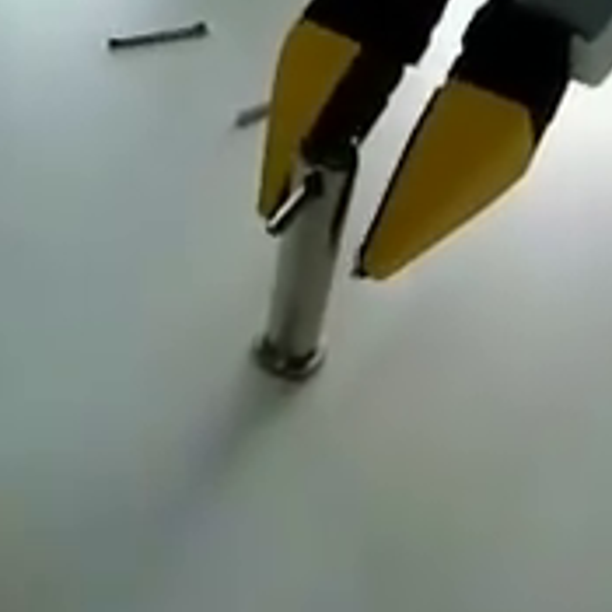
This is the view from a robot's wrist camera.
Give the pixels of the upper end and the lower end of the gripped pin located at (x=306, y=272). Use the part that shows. (x=330, y=168) and (x=281, y=375)
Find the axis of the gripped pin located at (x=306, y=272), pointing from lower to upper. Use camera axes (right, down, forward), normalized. x=0.18, y=-0.73, z=-0.66
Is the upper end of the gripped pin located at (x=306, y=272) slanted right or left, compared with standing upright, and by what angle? 0 deg
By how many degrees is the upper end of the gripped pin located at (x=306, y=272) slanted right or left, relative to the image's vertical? right by 13 deg
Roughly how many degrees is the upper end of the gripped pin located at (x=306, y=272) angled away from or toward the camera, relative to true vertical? away by 2 deg
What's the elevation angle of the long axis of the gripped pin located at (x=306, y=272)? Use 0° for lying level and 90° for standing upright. 88 deg
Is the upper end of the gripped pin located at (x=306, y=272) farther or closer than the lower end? closer
